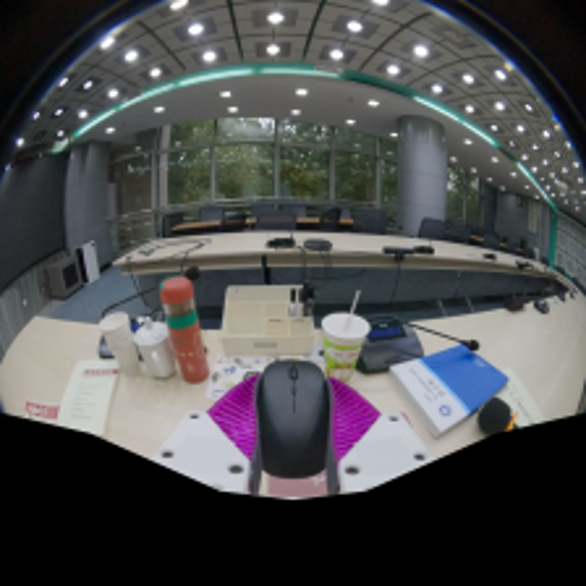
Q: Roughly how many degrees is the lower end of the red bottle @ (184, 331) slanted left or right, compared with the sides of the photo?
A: 12° right
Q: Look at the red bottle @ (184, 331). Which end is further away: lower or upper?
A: lower
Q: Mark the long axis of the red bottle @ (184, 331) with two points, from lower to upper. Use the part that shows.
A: (198, 383) and (175, 277)
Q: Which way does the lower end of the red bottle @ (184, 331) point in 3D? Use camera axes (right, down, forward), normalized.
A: x=-0.01, y=0.94, z=0.35
